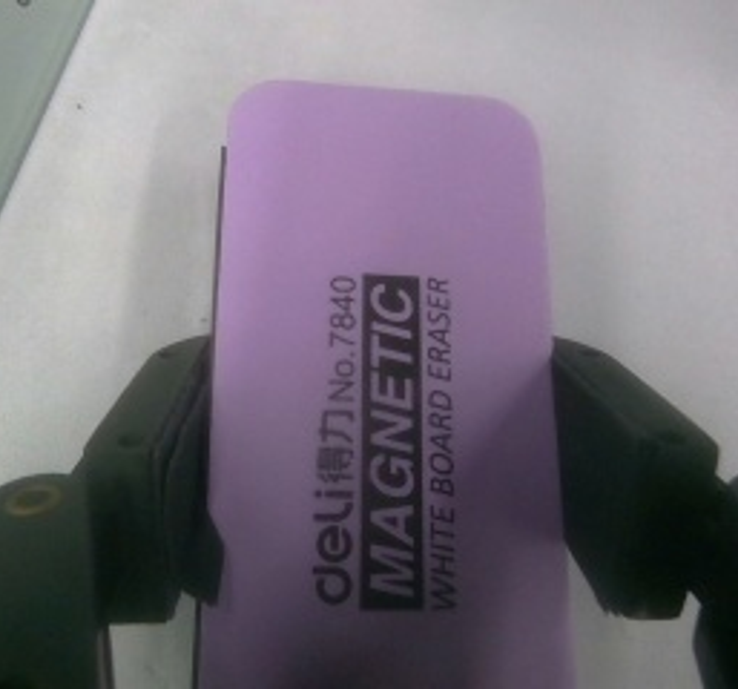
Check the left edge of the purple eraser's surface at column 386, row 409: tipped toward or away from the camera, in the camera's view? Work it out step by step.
Normal (right, down, forward): (0.20, -0.20, -0.96)
Result: toward
